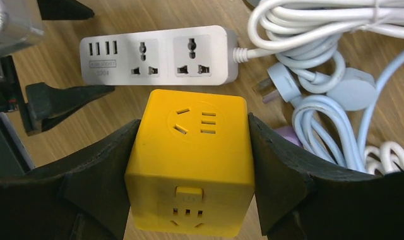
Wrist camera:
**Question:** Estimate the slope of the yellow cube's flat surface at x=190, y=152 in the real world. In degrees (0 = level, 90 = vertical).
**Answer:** 56 degrees

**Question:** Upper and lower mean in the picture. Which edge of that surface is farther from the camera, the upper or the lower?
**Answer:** Upper

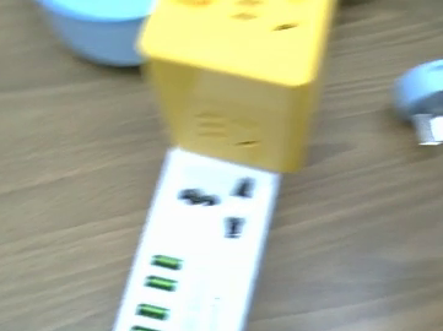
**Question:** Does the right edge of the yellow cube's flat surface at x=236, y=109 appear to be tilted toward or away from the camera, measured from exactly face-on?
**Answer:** Toward

